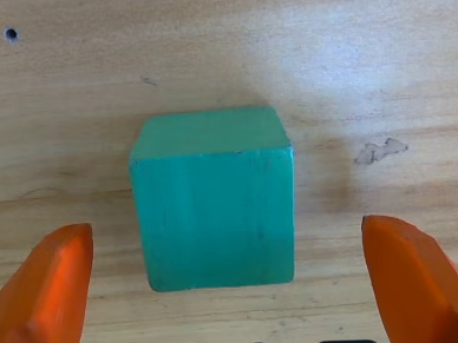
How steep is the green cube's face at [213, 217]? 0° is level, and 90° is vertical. 2 degrees
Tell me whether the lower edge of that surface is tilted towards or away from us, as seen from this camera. away
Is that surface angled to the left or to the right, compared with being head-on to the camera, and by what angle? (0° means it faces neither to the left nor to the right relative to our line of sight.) right by 1 degree
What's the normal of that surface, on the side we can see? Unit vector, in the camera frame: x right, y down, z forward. [0.04, 0.35, -0.94]
